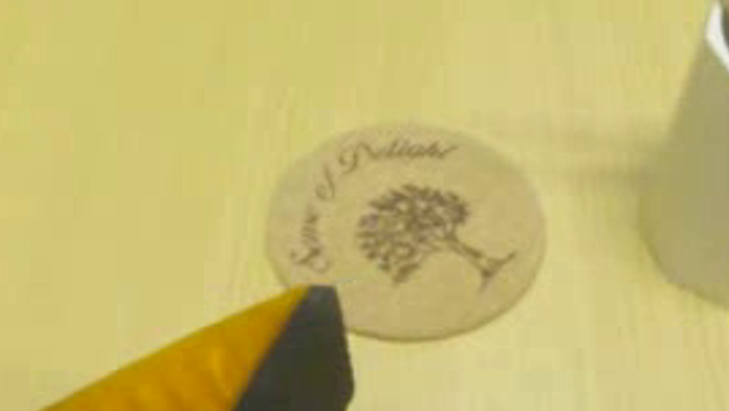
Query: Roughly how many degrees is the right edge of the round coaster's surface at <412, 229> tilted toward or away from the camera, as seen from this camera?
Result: 0°
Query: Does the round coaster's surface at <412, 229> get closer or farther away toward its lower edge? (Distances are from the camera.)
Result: closer
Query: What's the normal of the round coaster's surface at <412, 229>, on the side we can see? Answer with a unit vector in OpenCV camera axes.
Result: (-0.04, -0.51, -0.86)
